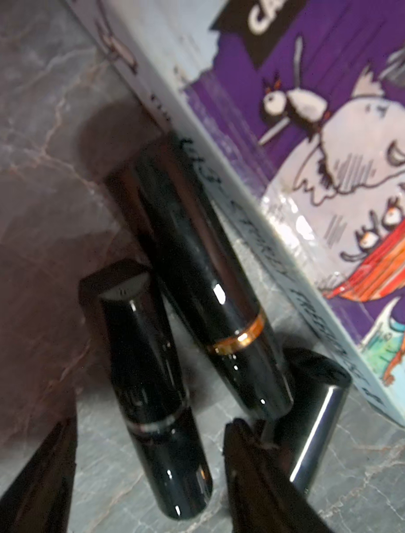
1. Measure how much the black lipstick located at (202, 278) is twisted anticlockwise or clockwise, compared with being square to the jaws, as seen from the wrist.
32 degrees anticlockwise
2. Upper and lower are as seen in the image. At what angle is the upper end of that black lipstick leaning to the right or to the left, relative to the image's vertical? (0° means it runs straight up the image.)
30 degrees left
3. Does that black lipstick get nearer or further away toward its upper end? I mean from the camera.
nearer
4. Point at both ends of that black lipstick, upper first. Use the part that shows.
(132, 155) and (280, 416)
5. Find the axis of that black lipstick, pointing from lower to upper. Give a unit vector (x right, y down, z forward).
(-0.47, -0.80, -0.38)
